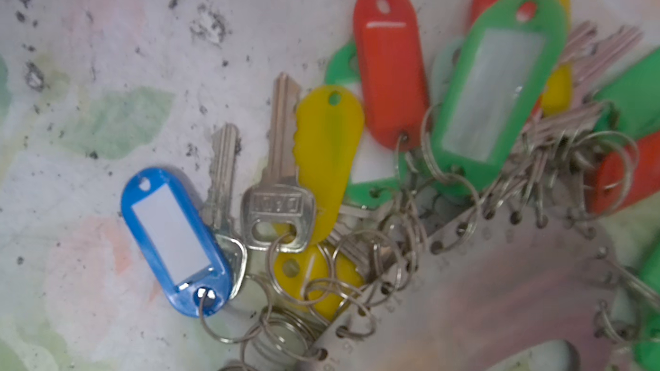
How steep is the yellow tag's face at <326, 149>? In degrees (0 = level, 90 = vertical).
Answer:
9°
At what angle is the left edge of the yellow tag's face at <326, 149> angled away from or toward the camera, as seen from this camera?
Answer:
4° toward
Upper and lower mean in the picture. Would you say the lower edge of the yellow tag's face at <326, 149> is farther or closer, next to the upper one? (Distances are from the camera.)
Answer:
closer
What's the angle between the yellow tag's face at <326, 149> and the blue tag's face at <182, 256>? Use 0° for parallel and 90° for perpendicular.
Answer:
10°
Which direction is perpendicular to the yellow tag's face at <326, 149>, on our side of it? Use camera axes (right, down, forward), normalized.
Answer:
(0.07, -0.11, -0.99)
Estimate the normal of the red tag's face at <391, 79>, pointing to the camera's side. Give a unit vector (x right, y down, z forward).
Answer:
(0.20, -0.18, -0.96)
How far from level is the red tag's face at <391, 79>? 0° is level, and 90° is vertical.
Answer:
5°
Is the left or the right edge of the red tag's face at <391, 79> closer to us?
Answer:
left
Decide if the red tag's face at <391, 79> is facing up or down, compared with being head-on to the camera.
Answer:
up
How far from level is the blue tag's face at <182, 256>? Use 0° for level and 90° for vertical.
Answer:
3°
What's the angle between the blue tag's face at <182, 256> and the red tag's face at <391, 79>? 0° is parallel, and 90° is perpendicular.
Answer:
2°
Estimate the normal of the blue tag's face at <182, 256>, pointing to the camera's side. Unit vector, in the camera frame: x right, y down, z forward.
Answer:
(0.23, -0.17, -0.96)
